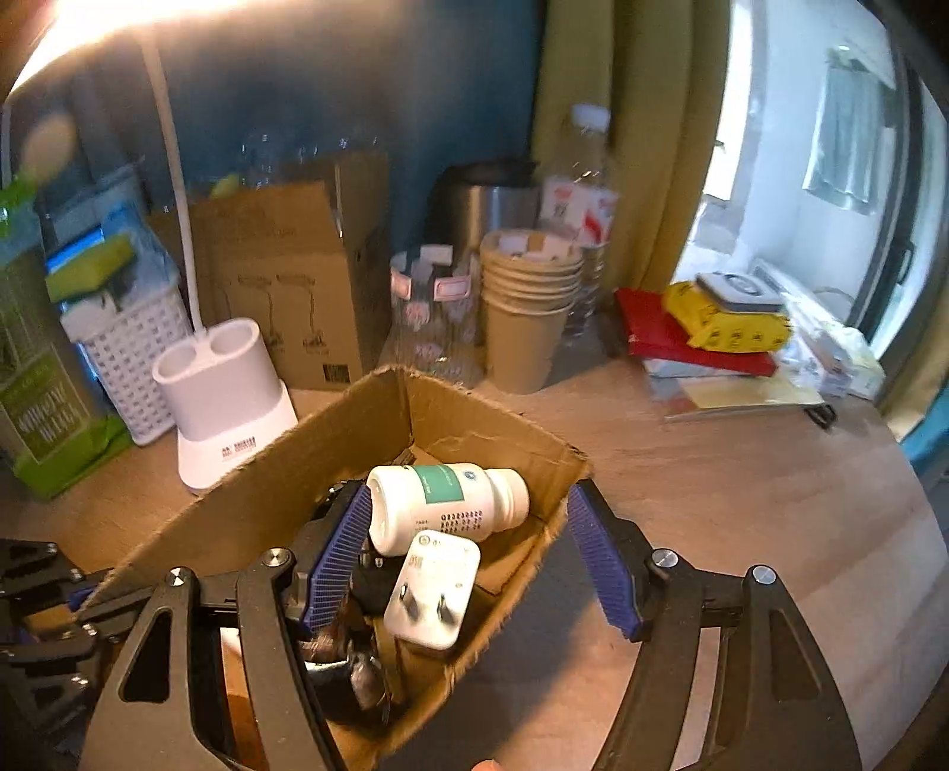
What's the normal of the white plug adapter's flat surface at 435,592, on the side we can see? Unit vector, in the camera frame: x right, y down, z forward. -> [0.06, -0.75, -0.66]
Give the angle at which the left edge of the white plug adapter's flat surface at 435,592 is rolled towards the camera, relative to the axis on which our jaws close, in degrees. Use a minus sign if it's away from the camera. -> 3
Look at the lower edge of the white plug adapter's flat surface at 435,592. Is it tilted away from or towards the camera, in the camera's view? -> towards
